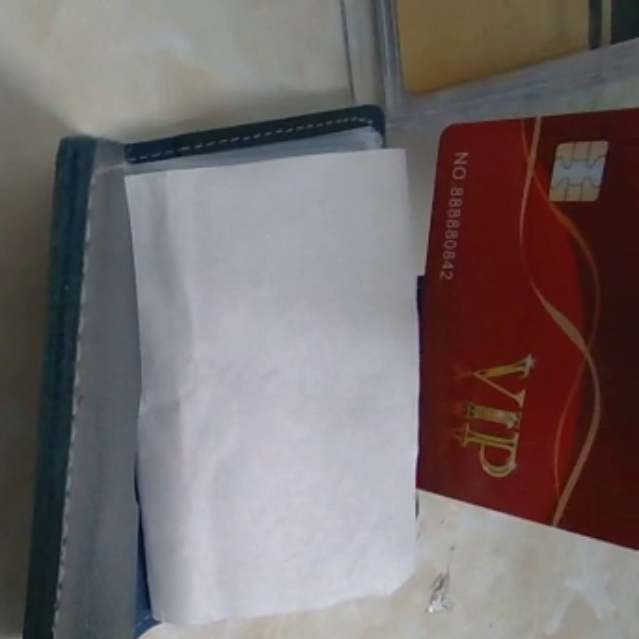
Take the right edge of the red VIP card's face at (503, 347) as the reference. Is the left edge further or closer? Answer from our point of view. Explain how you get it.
Normal (right, down, forward): [-0.62, 0.09, -0.78]
Result: further
